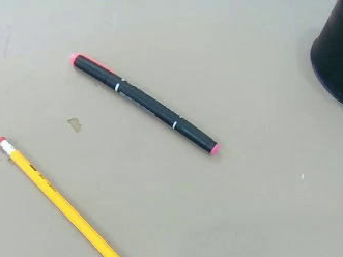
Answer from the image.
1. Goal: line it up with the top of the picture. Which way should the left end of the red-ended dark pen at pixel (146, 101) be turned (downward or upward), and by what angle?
turn it down by 33 degrees
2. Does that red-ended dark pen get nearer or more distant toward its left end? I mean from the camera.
more distant
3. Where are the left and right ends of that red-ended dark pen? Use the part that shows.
(72, 56) and (217, 151)
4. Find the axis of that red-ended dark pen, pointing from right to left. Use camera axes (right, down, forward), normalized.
x=-0.80, y=-0.56, z=0.22
